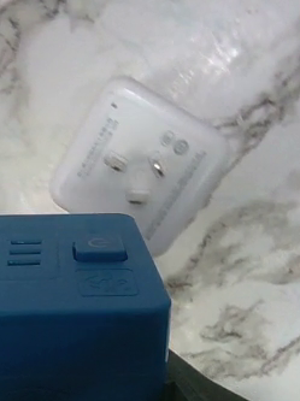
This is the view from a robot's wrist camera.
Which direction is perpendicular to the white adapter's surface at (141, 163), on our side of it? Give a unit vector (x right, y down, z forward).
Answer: (-0.02, 0.10, -0.99)
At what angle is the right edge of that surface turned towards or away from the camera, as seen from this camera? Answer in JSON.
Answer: {"direction": "towards", "degrees": 2}
